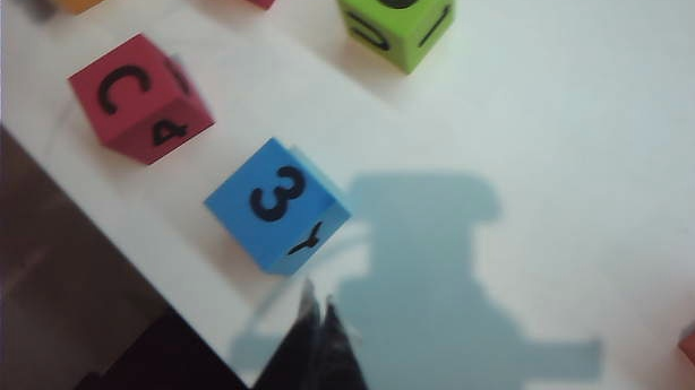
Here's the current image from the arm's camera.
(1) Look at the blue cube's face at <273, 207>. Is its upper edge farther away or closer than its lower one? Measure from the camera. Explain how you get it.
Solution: Normal (right, down, forward): x=-0.14, y=-0.19, z=-0.97
Result: Farther away.
